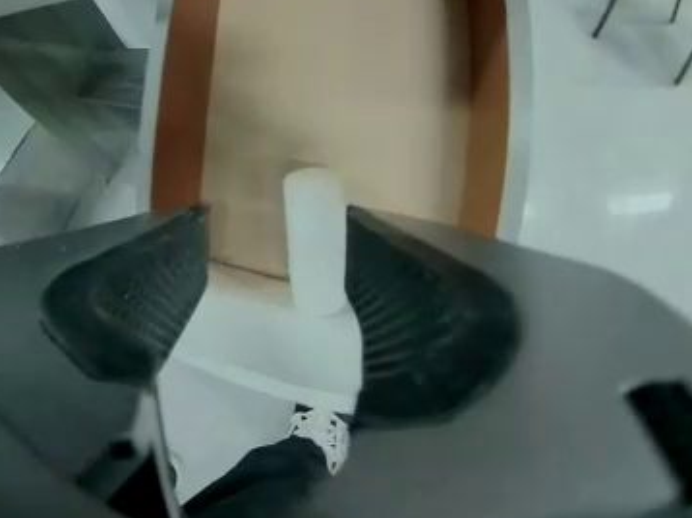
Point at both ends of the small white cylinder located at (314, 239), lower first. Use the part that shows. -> (319, 315) and (308, 168)
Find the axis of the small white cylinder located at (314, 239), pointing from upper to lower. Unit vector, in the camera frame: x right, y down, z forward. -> [0.05, 0.91, 0.40]
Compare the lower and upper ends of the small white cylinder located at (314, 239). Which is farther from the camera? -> lower
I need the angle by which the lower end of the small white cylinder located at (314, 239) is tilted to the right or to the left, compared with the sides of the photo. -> right by 4°
